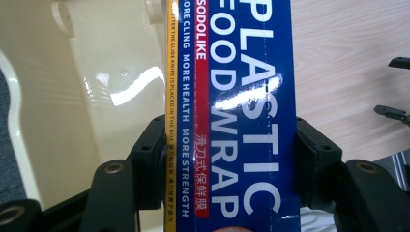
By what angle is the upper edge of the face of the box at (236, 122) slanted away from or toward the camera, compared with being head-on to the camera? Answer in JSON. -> {"direction": "away", "degrees": 5}
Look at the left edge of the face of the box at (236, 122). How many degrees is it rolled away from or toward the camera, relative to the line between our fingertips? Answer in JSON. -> {"direction": "toward", "degrees": 3}
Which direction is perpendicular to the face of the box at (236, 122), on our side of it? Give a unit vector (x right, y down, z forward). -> (0.06, -0.11, -0.99)
